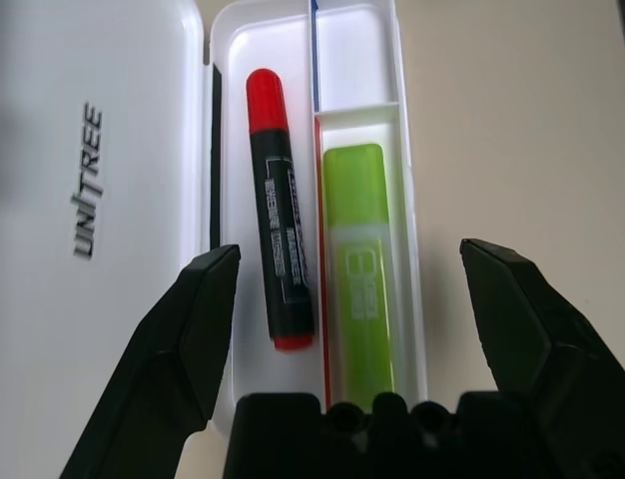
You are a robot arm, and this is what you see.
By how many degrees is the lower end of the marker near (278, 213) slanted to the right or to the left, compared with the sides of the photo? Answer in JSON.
{"direction": "right", "degrees": 6}
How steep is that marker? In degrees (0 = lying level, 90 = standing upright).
0°.
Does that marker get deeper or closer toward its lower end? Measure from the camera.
Closer.
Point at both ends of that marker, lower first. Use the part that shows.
(293, 350) and (262, 69)
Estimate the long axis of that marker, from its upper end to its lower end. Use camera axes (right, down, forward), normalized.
x=0.12, y=0.97, z=-0.21
